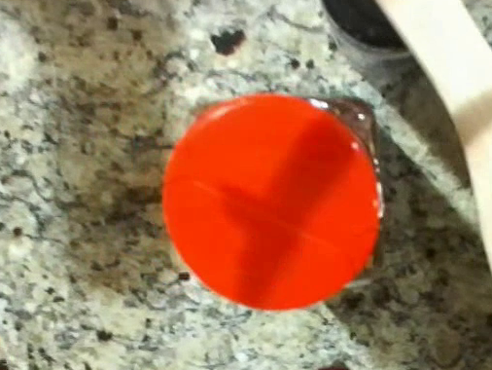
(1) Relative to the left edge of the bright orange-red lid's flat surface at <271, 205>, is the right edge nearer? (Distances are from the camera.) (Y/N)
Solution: Y
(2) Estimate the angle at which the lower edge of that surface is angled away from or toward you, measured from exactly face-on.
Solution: 5° away from me.
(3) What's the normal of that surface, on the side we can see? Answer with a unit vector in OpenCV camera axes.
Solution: [-0.17, 0.06, -0.98]
